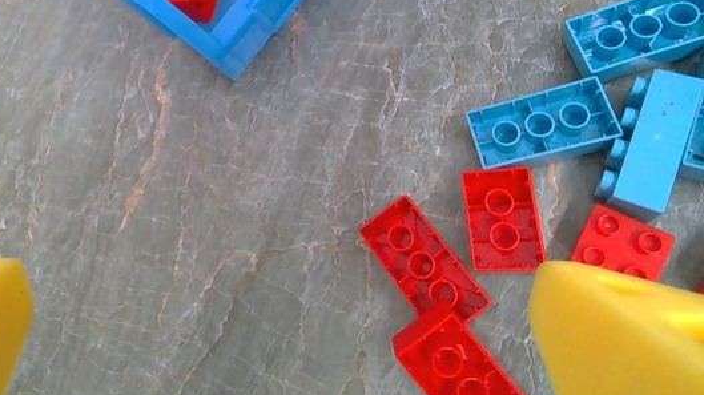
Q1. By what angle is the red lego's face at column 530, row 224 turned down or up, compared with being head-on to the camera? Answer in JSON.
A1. {"direction": "up", "degrees": 4}

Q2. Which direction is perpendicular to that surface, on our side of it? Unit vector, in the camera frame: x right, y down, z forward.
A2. x=-0.25, y=-0.10, z=-0.96

